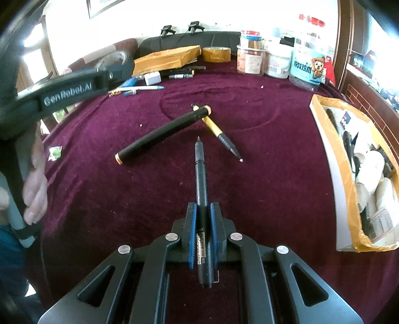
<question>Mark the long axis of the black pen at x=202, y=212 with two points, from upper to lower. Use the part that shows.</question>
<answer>x=198, y=136 and x=206, y=287</answer>
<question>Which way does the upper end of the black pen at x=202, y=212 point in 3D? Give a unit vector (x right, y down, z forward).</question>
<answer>[-0.03, -0.71, 0.71]</answer>
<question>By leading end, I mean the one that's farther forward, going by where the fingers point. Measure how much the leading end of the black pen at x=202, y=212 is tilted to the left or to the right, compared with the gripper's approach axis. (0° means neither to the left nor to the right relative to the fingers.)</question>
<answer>Left by 3°</answer>
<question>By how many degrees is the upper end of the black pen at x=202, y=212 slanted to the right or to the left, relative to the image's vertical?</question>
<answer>Left by 3°</answer>
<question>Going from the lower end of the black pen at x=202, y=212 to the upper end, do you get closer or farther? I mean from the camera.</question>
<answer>Farther</answer>
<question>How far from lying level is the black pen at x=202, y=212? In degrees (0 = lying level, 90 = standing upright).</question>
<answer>5°</answer>
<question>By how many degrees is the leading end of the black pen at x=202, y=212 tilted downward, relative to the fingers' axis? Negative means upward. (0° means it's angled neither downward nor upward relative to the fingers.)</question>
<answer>-33</answer>
